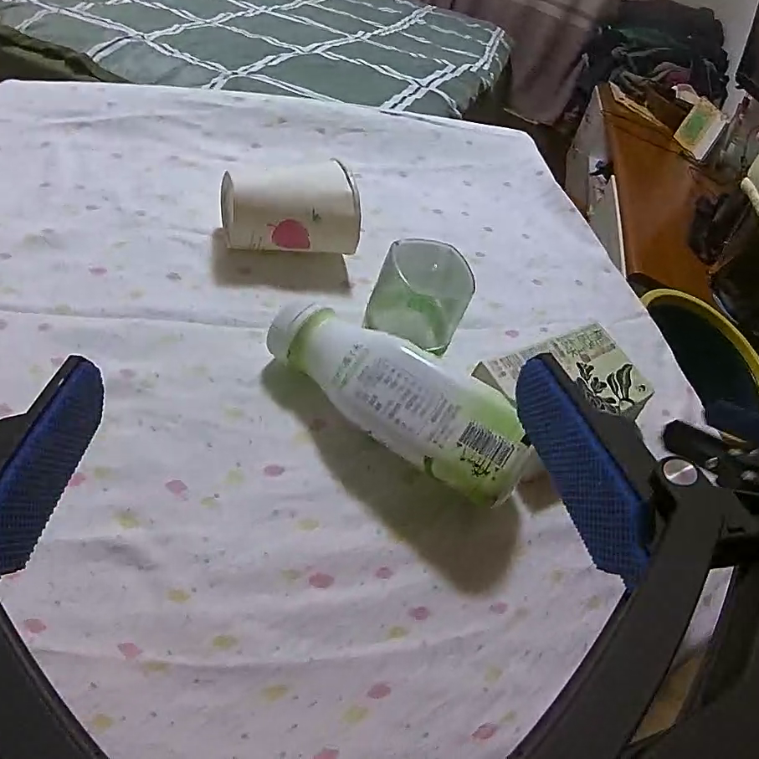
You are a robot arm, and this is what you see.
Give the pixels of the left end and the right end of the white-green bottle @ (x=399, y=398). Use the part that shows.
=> (x=275, y=317) and (x=524, y=473)
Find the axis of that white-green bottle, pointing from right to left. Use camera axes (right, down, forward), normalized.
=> (-0.78, -0.51, 0.36)
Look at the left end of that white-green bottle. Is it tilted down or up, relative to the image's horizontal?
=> Up
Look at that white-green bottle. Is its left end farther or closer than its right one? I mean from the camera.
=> Farther
